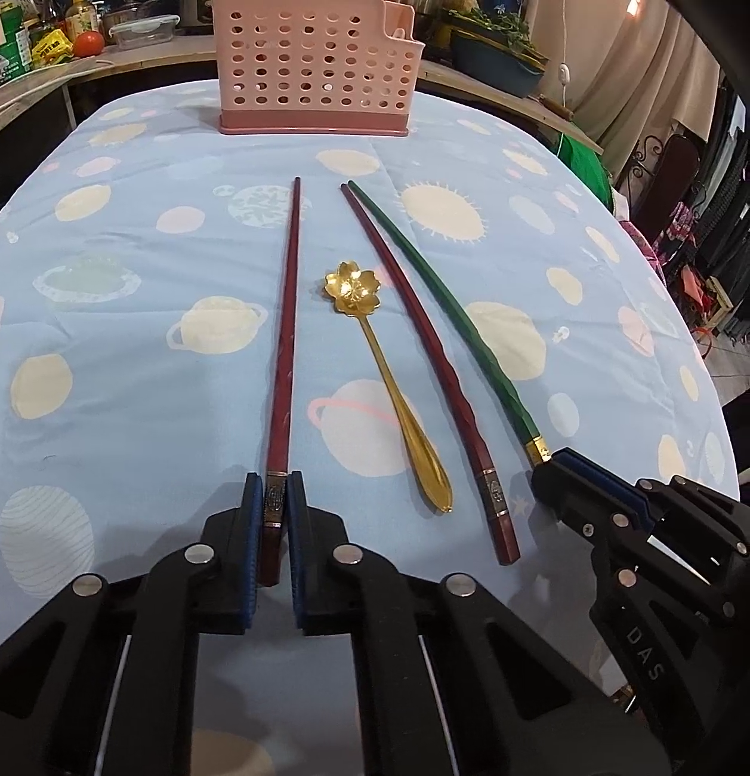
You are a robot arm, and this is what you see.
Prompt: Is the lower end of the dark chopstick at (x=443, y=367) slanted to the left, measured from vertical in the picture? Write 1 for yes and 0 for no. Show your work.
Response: Ends: lower (x=511, y=563); upper (x=341, y=185)
Result: 0

